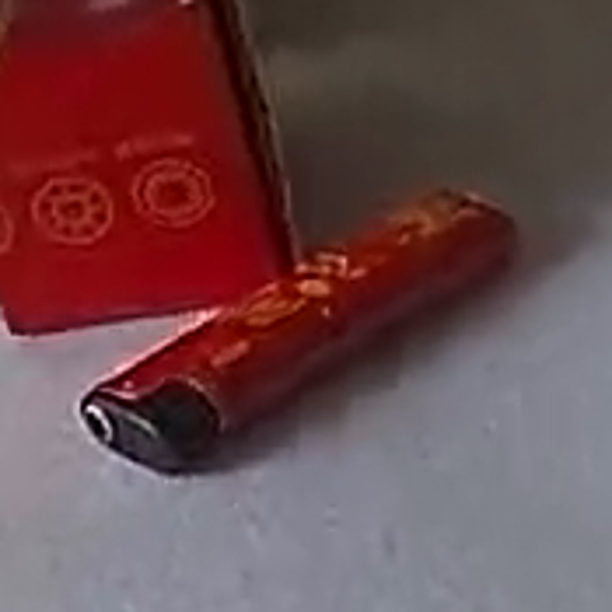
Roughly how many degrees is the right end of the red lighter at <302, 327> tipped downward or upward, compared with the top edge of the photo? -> 32 degrees up
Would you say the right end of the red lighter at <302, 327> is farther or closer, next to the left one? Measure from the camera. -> Farther
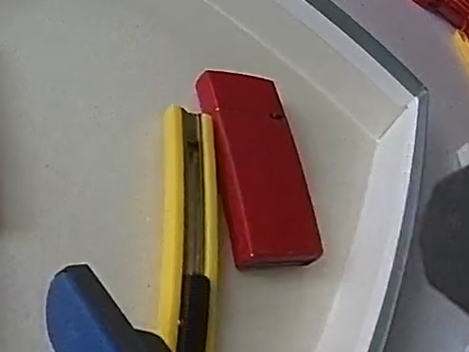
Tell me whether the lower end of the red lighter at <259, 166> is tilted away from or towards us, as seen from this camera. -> Towards
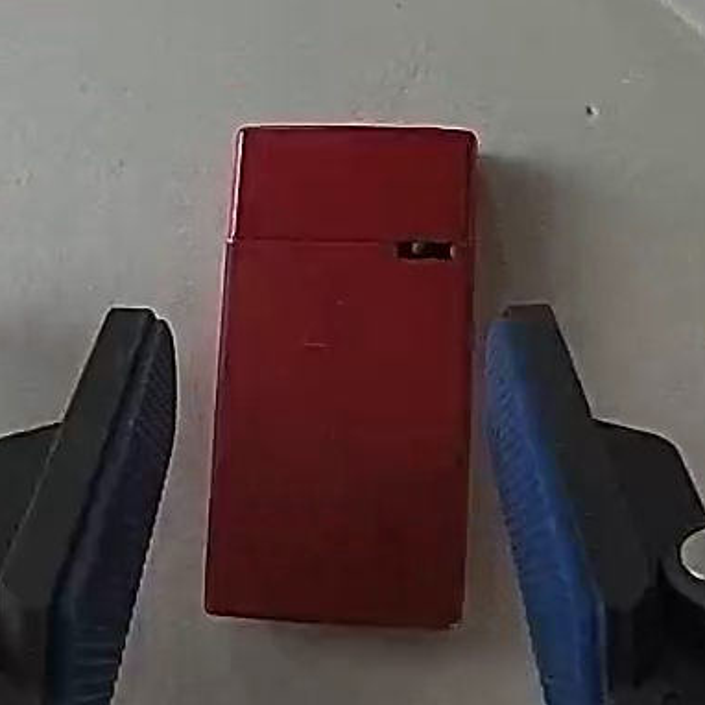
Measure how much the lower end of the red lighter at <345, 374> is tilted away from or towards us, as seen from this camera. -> 4 degrees towards
